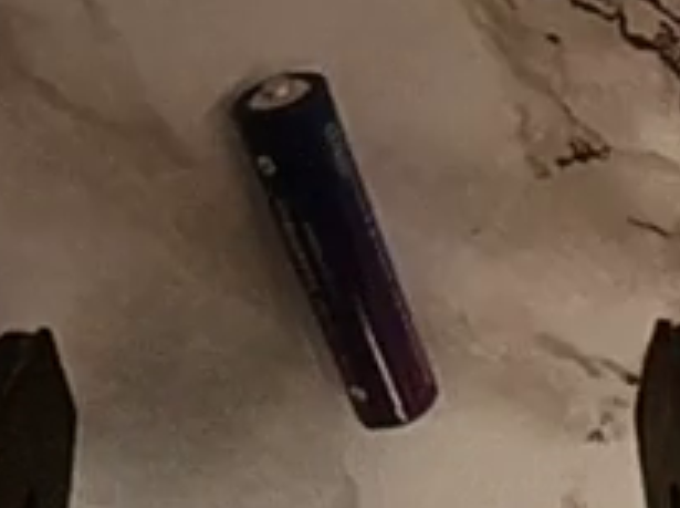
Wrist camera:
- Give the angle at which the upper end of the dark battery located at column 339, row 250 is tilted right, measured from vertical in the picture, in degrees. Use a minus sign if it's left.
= -20
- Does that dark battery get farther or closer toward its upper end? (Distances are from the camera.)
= Closer
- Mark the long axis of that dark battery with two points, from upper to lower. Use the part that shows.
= column 276, row 75 and column 404, row 424
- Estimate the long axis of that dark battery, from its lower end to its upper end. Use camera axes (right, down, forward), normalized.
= (-0.29, -0.81, -0.51)
